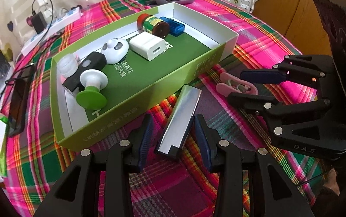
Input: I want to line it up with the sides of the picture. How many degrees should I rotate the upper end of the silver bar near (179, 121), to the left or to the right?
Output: turn it left by 19 degrees
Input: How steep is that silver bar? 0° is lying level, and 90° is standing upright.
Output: 0 degrees
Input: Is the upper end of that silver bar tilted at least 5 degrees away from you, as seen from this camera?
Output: yes
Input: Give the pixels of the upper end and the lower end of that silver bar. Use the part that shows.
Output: (191, 86) and (167, 156)
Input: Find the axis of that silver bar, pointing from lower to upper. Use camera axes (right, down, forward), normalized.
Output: (0.32, -0.85, 0.41)
